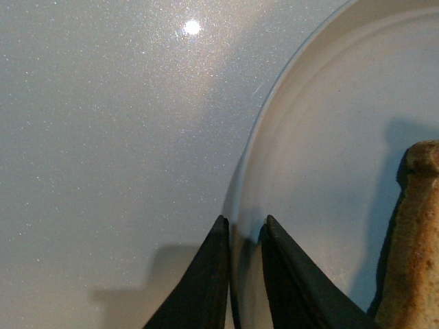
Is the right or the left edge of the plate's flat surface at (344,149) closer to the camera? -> the left edge
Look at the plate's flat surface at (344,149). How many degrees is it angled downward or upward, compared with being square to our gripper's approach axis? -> upward by 32°
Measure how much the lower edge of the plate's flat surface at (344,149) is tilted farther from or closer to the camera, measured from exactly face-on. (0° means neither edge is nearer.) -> closer to the camera by 6°
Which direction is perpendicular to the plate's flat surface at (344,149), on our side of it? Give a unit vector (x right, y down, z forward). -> x=0.13, y=-0.04, z=-0.99
